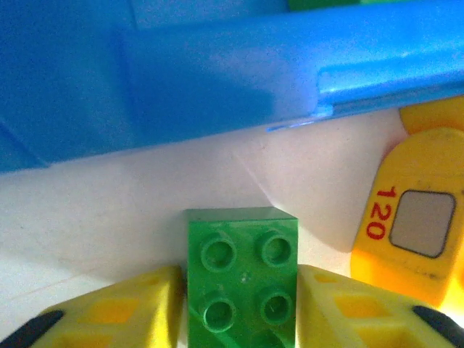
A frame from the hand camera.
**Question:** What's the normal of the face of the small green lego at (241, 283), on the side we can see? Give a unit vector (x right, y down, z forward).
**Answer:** [0.09, 0.10, -0.99]

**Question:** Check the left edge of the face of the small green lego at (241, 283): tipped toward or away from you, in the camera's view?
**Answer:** toward me

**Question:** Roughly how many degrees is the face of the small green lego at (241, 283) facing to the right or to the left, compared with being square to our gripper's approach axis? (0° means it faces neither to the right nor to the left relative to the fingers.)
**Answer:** 7 degrees to the right

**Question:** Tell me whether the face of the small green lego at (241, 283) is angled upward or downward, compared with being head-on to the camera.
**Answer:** downward

